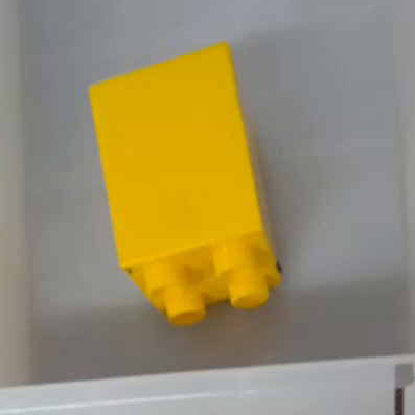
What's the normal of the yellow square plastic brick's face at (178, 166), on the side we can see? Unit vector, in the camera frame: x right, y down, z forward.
[-0.24, -0.39, -0.89]
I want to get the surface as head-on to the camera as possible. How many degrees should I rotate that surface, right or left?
turn it 18 degrees right
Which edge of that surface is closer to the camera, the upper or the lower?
lower
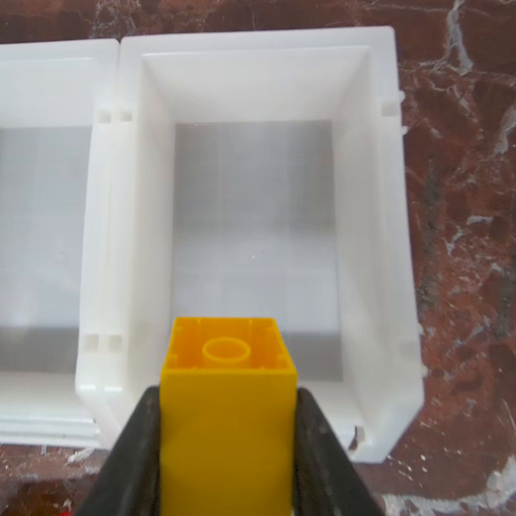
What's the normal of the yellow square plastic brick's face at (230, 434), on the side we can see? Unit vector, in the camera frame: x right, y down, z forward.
[0.11, 0.18, -0.98]
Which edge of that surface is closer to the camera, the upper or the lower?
upper
